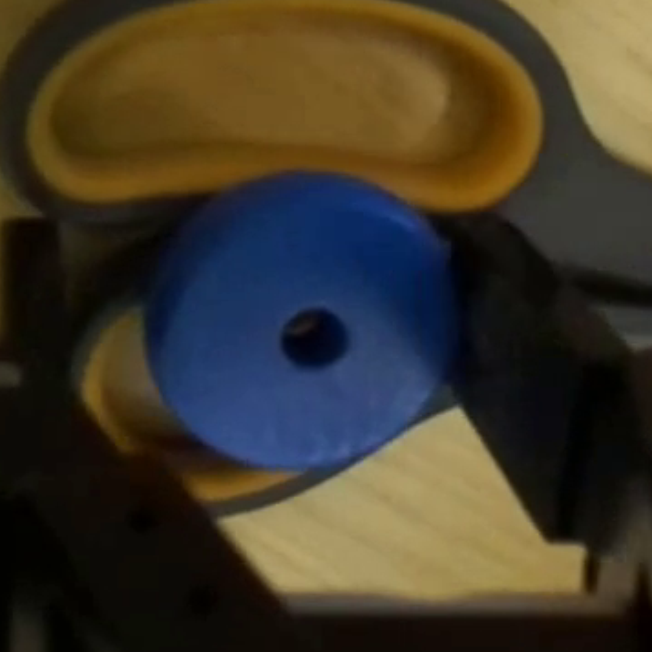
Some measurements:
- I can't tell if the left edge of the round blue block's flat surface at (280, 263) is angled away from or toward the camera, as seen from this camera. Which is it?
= Toward the camera.
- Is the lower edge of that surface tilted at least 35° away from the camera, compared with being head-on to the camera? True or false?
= False.
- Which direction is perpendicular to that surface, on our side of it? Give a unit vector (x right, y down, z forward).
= [0.26, 0.34, -0.90]
